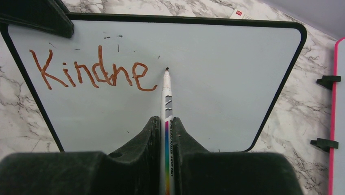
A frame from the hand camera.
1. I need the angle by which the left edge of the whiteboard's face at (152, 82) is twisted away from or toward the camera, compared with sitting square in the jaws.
5 degrees toward the camera
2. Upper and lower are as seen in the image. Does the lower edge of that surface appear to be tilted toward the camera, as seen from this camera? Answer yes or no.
no
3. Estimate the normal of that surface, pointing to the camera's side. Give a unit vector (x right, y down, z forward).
(0.08, 0.58, -0.81)
